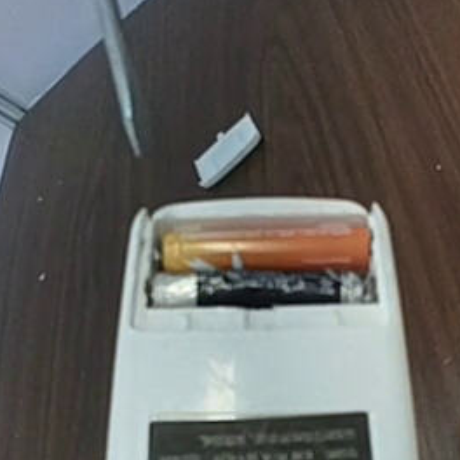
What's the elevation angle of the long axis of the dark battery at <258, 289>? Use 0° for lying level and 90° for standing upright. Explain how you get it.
Ends: right <366, 289>; left <150, 290>
Axis, left to right (right, down, forward): x=1.00, y=-0.01, z=-0.08
Up: x=-0.66, y=-0.43, z=-0.61
Result: 38 deg
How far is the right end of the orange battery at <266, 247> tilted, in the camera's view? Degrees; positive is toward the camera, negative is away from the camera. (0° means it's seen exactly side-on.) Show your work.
Ends: right <370, 248>; left <162, 246>
Axis, left to right (right, down, forward): x=1.00, y=0.00, z=-0.08
Result: 1
